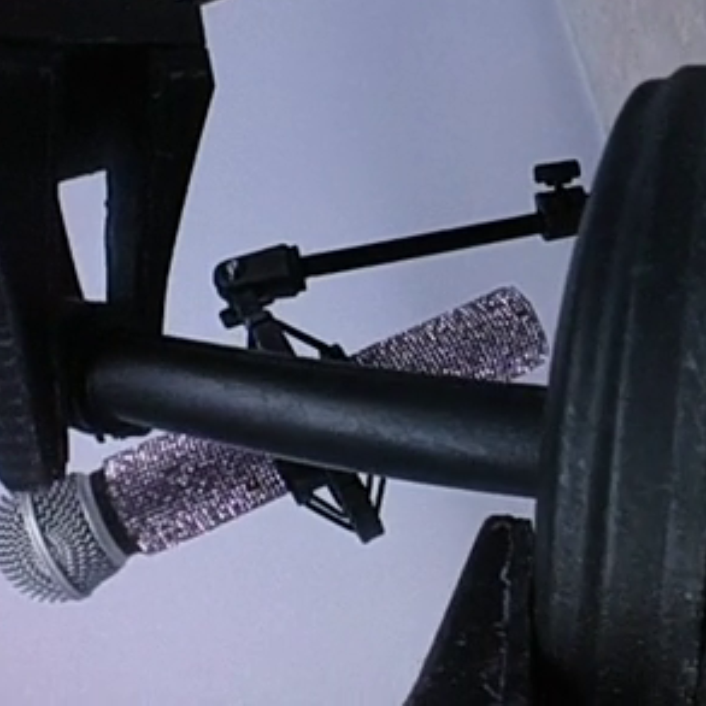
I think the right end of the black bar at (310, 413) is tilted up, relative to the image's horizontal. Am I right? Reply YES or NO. NO
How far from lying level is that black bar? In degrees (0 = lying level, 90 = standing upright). 57 degrees
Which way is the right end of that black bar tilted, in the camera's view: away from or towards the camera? towards
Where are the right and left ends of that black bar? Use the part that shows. (540, 452) and (83, 358)
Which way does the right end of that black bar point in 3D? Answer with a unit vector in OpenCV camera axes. x=0.89, y=0.13, z=-0.44
